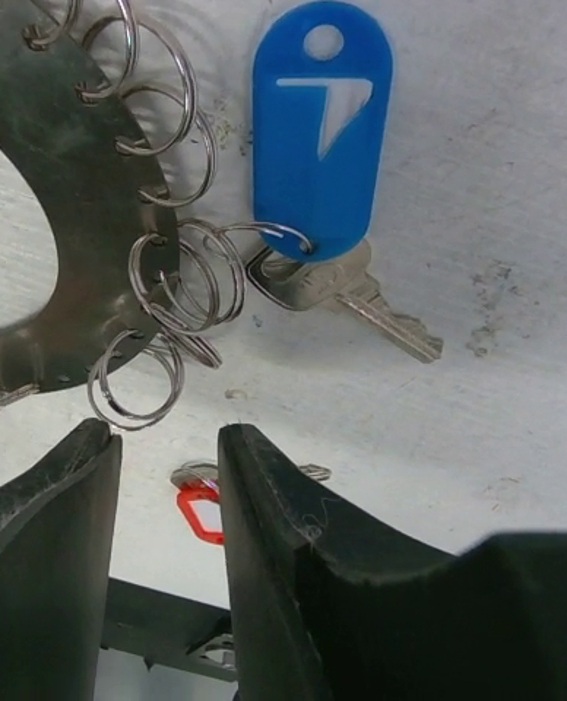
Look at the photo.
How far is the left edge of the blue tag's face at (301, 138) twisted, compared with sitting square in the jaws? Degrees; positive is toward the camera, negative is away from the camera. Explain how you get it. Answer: Normal (right, down, forward): [-0.05, 0.71, -0.70]
Line between the fingertips: [0.99, 0.00, 0.17]
Result: -10
